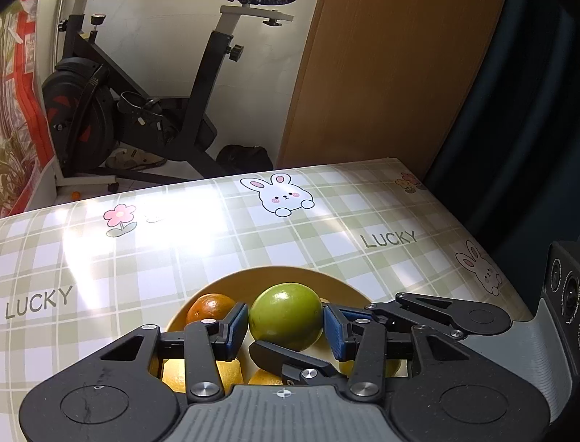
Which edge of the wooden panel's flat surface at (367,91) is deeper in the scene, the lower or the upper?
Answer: lower
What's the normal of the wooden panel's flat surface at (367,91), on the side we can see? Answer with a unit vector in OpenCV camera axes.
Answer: [-0.05, 0.69, -0.72]
